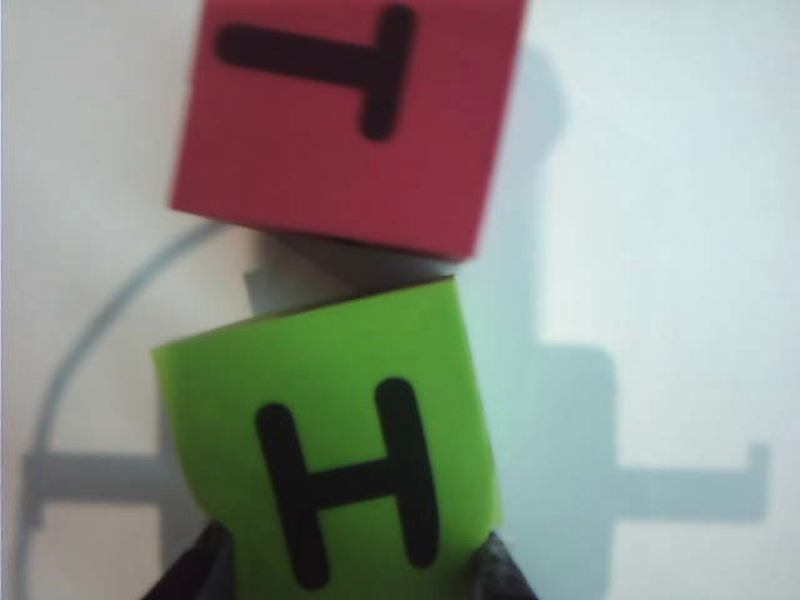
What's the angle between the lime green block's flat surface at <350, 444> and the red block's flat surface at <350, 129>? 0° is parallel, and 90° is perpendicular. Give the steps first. Normal (right, down, forward): (0.01, 0.01, -1.00)
Other normal: (-0.04, 0.06, -1.00)
Result: 4°
